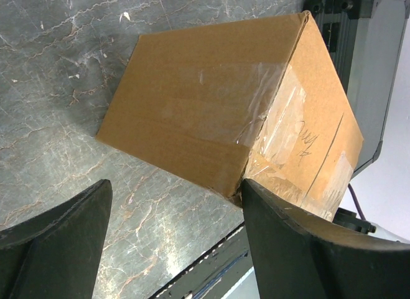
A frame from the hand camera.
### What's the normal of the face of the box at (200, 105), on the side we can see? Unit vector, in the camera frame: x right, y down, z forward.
[-0.56, -0.29, -0.78]

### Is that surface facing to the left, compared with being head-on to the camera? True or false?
true

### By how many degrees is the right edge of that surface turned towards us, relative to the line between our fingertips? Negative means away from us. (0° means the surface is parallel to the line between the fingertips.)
39

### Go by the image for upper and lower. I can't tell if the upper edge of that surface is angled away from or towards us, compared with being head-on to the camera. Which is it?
away from us

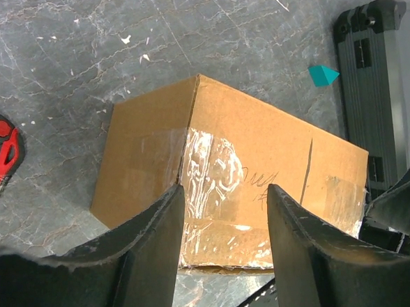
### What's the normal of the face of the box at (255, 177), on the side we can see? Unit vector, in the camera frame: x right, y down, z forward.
[0.50, 0.05, -0.86]

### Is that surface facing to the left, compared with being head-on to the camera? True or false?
false

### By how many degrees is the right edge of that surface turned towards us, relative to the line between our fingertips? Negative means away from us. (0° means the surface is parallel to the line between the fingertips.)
-35

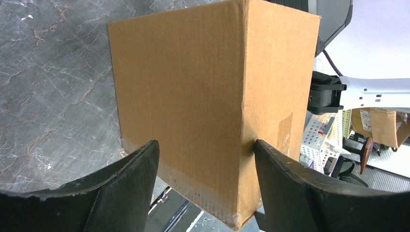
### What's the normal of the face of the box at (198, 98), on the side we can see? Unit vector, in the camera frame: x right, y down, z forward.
[-0.71, 0.20, -0.67]

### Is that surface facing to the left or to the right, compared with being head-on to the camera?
to the left

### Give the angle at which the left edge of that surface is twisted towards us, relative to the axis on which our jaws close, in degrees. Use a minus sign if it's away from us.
-45

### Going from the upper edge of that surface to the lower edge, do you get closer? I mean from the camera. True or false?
false

